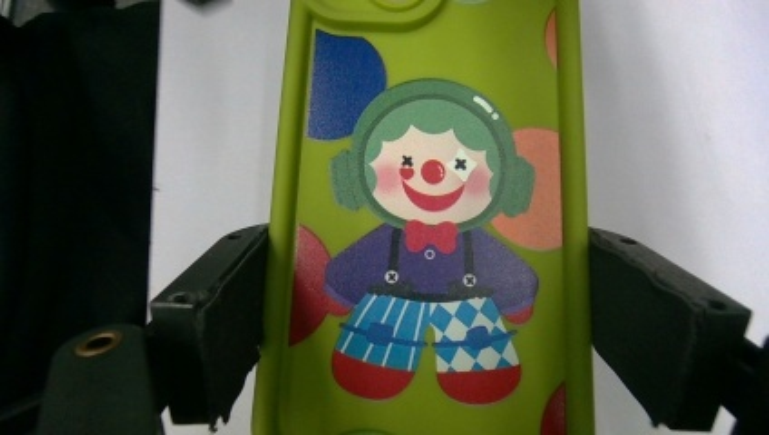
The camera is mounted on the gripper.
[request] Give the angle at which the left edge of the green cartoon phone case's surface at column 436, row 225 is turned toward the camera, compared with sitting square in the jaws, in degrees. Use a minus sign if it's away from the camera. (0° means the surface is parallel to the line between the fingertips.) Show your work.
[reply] Normal (right, down, forward): [-0.02, -0.17, -0.99]
Line between the fingertips: [1.00, 0.01, 0.01]
Result: -1
